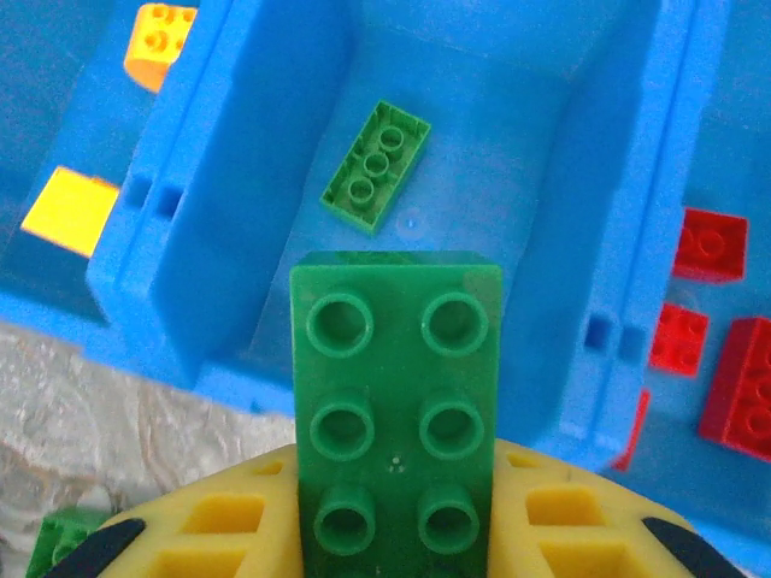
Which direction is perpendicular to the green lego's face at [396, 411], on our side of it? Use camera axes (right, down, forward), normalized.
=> [0.00, 0.12, -0.99]
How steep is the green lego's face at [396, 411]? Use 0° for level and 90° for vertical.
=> 15°.
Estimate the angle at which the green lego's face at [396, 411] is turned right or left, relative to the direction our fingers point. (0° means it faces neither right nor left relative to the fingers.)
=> 0°.
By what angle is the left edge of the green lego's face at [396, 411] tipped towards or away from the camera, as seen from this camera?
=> 1° towards.
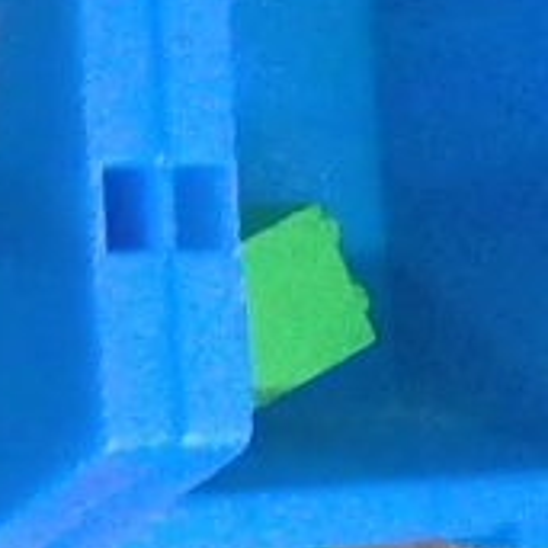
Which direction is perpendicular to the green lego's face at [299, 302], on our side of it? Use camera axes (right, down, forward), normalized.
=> [0.66, 0.01, -0.75]
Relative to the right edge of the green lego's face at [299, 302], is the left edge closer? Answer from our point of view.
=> Yes.
